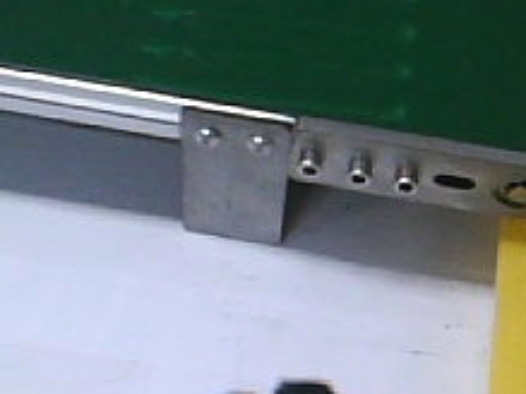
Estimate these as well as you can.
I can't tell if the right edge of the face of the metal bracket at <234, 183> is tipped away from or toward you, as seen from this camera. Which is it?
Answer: Toward me
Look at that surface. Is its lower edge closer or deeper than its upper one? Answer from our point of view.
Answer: Deeper
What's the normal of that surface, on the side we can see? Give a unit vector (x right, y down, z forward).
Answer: (-0.19, 0.84, -0.51)
